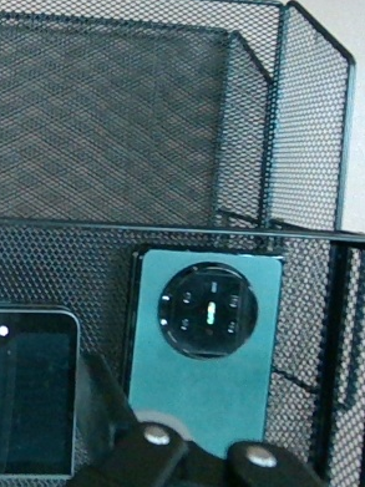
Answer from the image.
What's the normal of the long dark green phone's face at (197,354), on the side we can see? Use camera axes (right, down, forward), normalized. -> (0.38, 0.19, -0.91)
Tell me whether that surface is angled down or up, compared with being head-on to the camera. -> down
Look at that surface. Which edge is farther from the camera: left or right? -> the right edge
